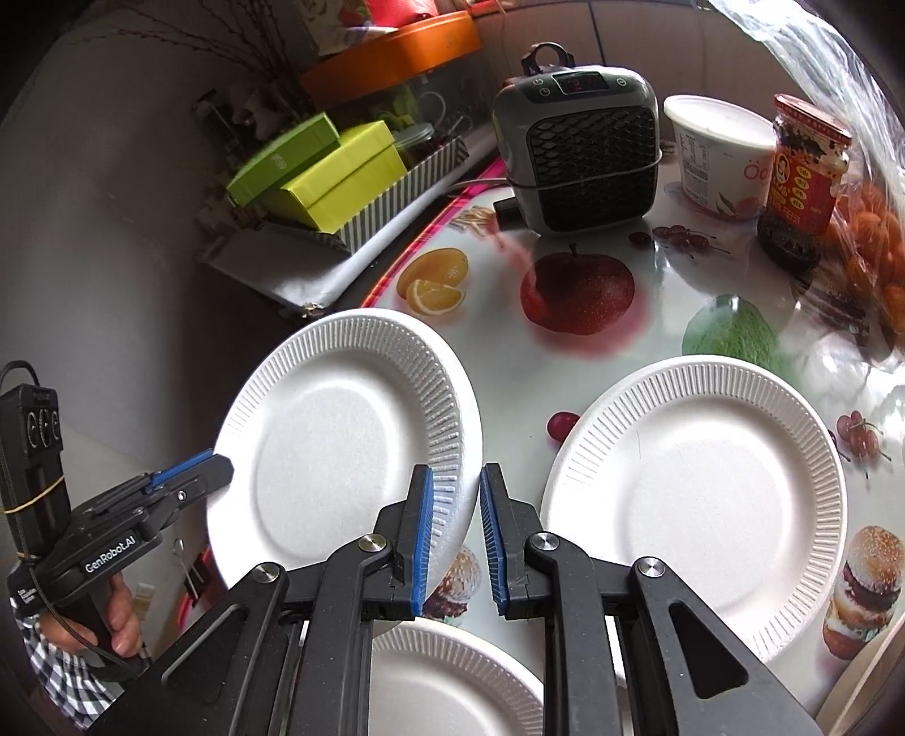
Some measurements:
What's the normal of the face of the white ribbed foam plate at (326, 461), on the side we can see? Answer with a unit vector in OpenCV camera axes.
(-0.34, -0.45, -0.83)
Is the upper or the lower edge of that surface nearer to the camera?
lower
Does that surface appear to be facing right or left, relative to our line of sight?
left
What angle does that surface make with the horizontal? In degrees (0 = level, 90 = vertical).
5°
